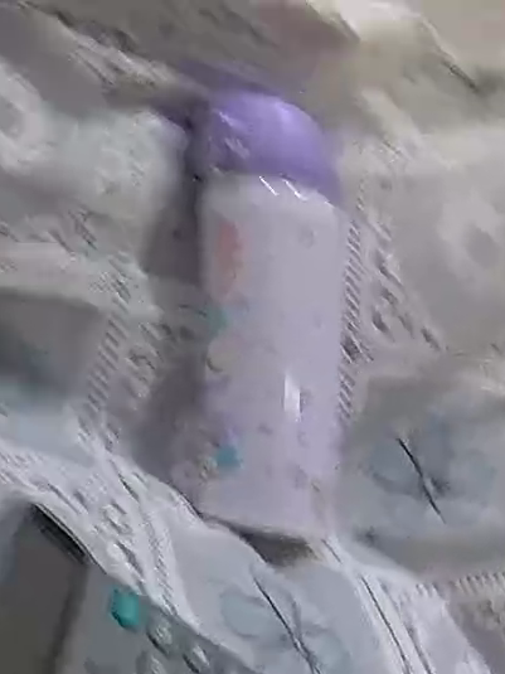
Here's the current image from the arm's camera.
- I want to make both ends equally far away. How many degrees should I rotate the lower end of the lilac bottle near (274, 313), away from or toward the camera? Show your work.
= Ends: lower (259, 535); upper (266, 92)
Axis, upper to lower (right, down, forward): [-0.10, 0.99, -0.09]
Result: turn it away from the camera by 7°
